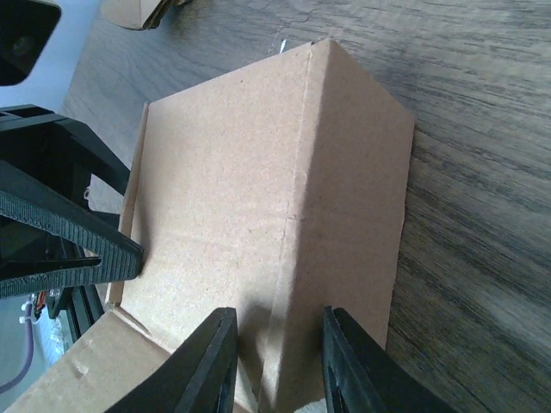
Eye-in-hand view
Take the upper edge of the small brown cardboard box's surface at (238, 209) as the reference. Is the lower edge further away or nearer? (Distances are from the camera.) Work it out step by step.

Normal (right, down, forward): (-0.71, -0.17, -0.69)
Result: nearer

